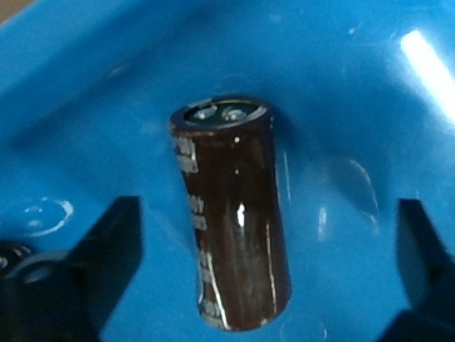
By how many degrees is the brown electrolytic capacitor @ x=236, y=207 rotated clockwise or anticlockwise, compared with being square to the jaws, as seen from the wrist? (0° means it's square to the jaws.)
2° anticlockwise

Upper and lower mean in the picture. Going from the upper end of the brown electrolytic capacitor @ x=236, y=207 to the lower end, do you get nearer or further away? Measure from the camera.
Further away

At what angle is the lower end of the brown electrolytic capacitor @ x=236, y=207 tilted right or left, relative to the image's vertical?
4° right

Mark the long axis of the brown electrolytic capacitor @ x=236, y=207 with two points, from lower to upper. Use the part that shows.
x=246, y=331 and x=228, y=97

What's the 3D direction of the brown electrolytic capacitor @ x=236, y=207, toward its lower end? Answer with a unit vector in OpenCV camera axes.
[0.09, 0.91, 0.40]

